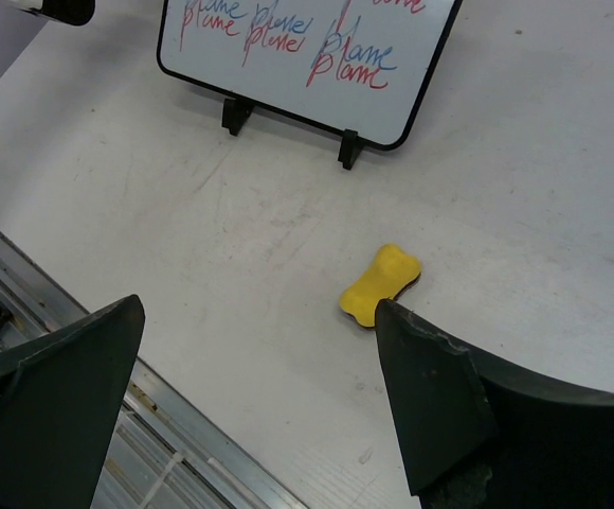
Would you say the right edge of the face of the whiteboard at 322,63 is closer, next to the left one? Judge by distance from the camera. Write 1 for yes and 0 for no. 1
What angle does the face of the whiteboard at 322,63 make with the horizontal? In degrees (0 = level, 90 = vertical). 38 deg.
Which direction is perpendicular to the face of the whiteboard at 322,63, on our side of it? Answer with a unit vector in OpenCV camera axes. x=-0.50, y=0.25, z=-0.83
